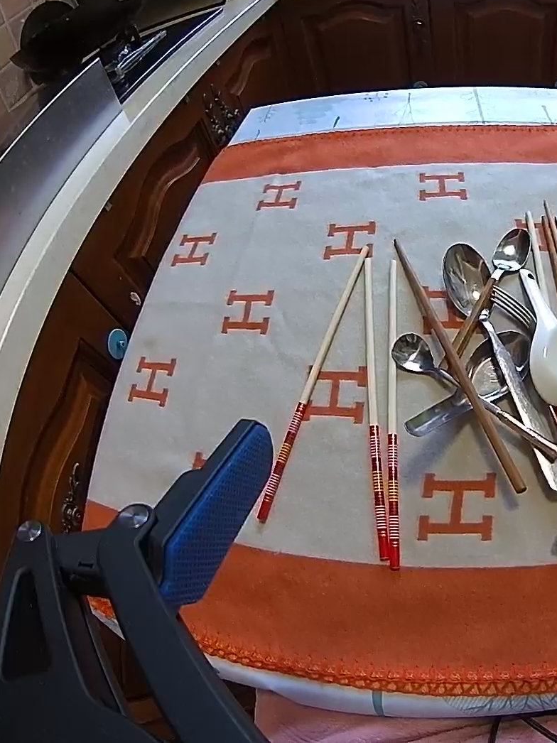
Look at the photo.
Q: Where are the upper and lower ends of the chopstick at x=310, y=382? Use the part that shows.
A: x=368, y=244 and x=260, y=522
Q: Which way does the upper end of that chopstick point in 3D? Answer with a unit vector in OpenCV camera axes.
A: [0.39, -0.87, 0.29]
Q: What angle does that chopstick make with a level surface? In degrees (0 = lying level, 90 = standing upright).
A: 1 deg
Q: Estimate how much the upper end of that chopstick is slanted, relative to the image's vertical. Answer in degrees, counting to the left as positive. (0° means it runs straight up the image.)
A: -21
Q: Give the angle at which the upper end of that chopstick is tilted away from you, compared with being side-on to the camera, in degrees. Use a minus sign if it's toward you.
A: 19
